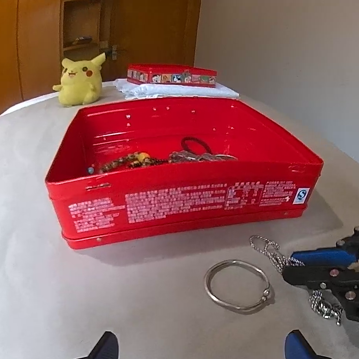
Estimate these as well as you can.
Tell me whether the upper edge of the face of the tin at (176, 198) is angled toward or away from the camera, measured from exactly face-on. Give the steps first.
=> Normal (right, down, forward): x=0.23, y=0.49, z=-0.84
Result: toward the camera
